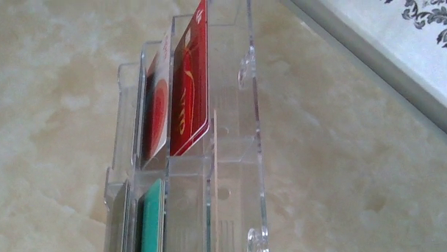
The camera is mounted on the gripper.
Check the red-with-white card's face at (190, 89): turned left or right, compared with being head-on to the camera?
Left
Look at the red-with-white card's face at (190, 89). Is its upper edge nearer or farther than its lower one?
Farther
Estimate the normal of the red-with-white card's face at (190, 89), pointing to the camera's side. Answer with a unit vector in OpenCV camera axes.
(-0.86, -0.24, -0.46)
